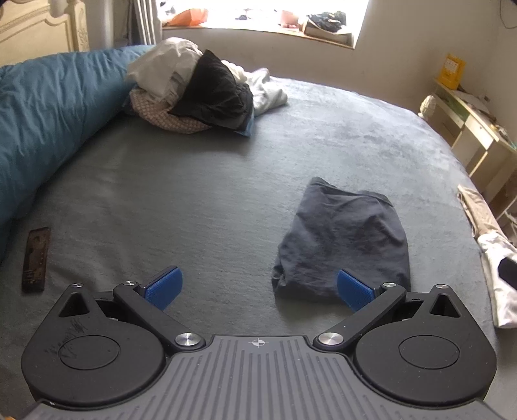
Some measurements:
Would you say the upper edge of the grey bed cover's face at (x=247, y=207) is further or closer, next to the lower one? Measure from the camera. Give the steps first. Normal (right, down, forward): [0.10, -0.62, -0.78]
Result: further
